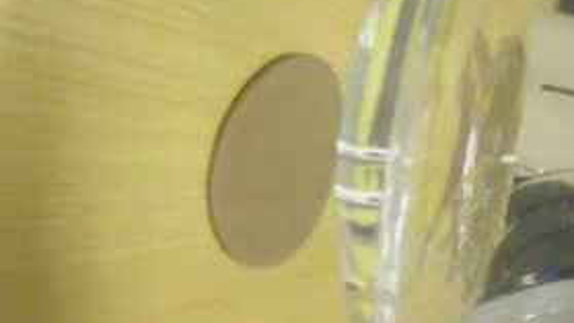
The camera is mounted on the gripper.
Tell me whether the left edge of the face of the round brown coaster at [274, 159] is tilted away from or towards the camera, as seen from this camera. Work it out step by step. Normal (right, down, forward): x=0.82, y=0.18, z=-0.54
Result: Towards
